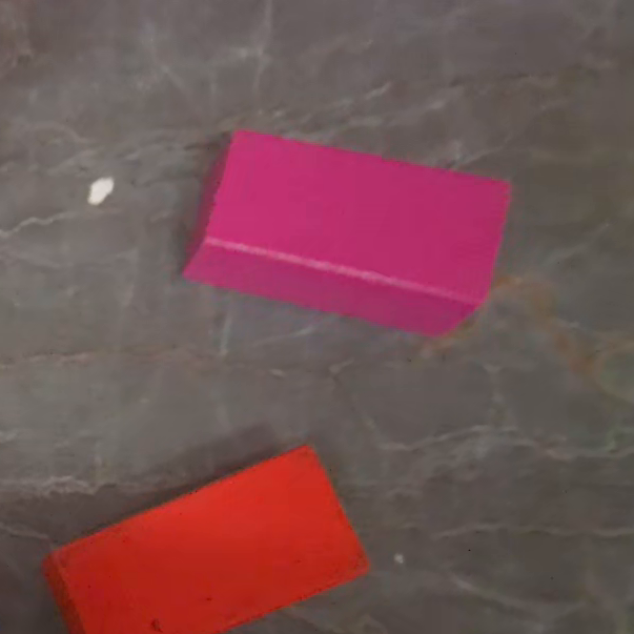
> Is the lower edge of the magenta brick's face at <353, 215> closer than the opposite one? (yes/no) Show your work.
Normal (right, down, forward): [0.42, -0.43, -0.80]
Result: yes
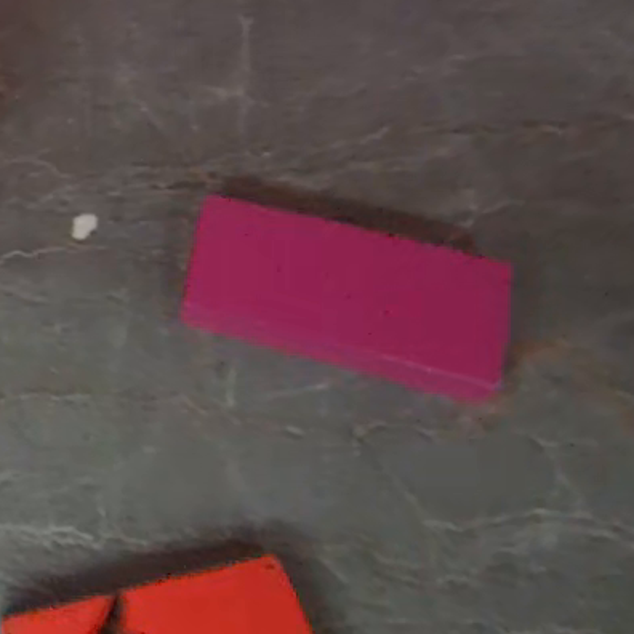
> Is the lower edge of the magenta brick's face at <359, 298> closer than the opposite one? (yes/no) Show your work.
Normal (right, down, forward): [0.20, -0.28, -0.94]
Result: yes
